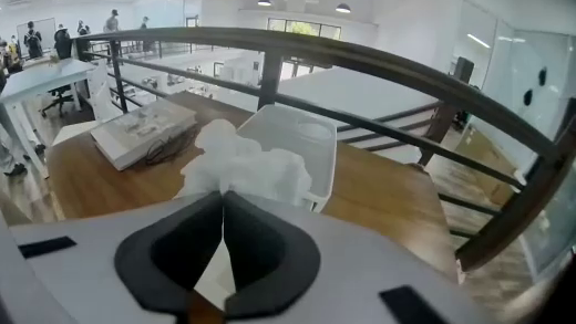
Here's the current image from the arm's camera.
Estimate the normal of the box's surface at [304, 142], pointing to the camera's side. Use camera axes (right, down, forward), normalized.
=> (0.28, -0.65, -0.71)
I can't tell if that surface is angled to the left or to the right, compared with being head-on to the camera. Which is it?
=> right
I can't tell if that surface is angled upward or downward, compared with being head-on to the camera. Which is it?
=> up
